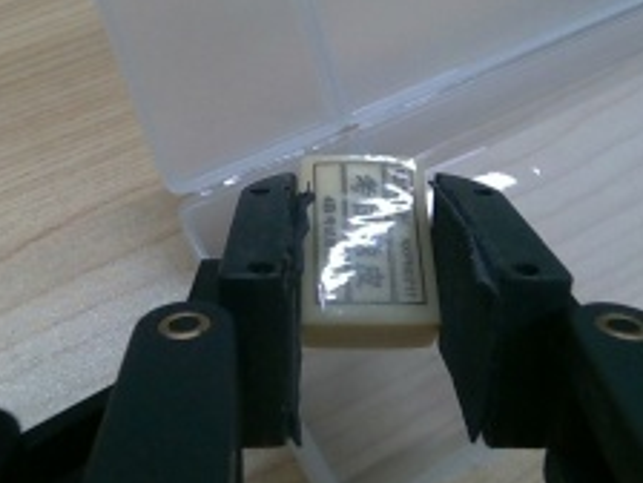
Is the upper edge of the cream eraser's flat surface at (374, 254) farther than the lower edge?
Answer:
Yes.
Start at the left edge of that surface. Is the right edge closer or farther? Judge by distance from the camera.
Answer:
Farther.
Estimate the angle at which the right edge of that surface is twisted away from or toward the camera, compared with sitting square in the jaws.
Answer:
Away by 4°.
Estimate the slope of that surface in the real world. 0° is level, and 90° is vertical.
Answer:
2°.
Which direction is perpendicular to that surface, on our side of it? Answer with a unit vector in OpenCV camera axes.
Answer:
[0.08, -0.51, -0.85]
